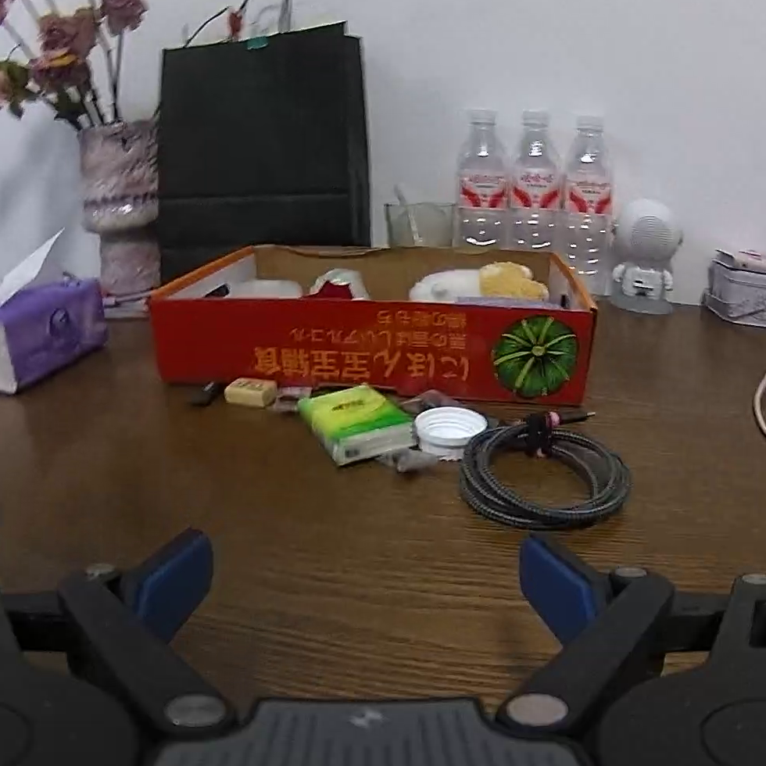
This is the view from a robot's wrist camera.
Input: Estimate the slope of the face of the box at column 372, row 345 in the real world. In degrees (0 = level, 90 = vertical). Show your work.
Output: Normal (right, down, forward): [-0.16, 0.42, -0.89]
Up: [-0.01, -0.92, -0.39]
Result: 88°.
